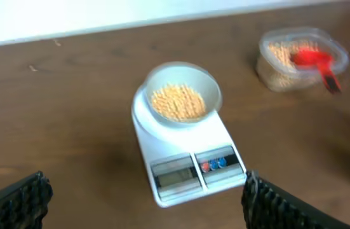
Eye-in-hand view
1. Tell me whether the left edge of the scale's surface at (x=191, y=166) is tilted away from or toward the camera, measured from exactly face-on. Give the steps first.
Normal (right, down, forward): (0.20, -0.47, -0.86)
Result: Toward.
